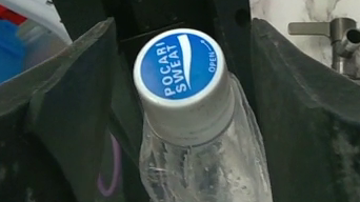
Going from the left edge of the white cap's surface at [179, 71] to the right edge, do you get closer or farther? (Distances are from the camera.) Closer.
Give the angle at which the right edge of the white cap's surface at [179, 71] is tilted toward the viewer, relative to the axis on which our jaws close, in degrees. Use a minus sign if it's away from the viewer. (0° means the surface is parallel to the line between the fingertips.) 10
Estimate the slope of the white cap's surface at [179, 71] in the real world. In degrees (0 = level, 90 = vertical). 23 degrees.
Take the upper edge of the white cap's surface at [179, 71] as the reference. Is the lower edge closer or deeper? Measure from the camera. Closer.
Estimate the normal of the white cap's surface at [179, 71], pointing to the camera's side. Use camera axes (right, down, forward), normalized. x=-0.23, y=-0.40, z=-0.89
